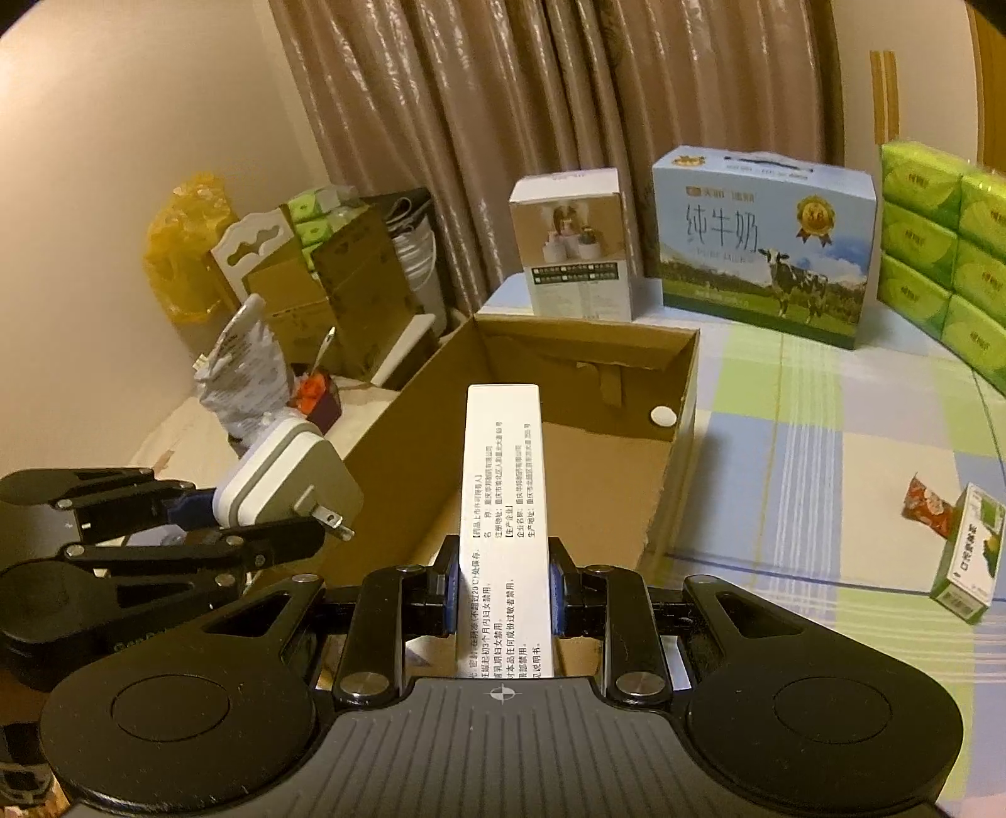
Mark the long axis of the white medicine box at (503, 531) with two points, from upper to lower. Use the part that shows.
(502, 383) and (504, 679)
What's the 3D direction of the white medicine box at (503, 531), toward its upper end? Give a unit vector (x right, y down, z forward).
x=-0.01, y=-0.78, z=0.63
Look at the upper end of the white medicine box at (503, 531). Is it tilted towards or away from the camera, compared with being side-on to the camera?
away
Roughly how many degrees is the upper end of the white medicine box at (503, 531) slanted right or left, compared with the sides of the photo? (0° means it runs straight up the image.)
0°
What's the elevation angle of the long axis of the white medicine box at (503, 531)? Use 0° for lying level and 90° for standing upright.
10°
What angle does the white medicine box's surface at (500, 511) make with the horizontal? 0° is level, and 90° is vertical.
15°
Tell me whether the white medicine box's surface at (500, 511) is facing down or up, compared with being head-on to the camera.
up
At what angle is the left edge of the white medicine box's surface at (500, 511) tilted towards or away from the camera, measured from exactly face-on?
away by 2°
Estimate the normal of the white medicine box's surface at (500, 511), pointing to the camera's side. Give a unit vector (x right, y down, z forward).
x=-0.02, y=-0.63, z=-0.77
